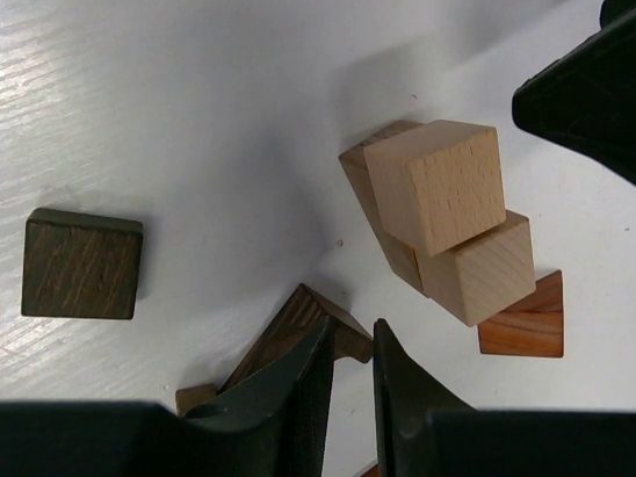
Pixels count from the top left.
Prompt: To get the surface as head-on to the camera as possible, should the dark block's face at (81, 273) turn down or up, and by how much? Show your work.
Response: Normal (right, down, forward): (0.35, 0.28, -0.89)
Result: Turn it 20° up.

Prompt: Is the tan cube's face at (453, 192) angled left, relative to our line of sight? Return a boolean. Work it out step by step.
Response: Normal (right, down, forward): (0.31, 0.28, -0.91)
Result: False

